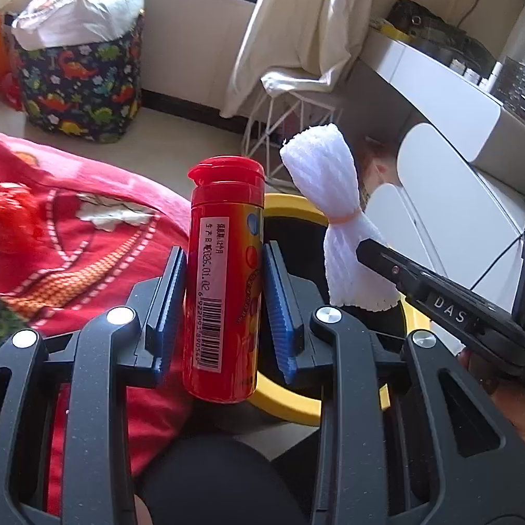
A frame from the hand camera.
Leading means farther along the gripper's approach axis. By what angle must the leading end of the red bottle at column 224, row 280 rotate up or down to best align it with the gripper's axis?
turn it 59 deg down
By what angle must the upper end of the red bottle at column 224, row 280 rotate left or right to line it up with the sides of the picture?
turn it 3 deg left
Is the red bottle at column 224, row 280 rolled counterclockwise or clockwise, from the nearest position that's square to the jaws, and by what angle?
3 deg clockwise
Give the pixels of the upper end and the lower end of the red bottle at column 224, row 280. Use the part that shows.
column 230, row 155 and column 217, row 404
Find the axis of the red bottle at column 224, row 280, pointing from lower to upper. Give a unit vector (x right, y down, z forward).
(0.03, -1.00, 0.03)
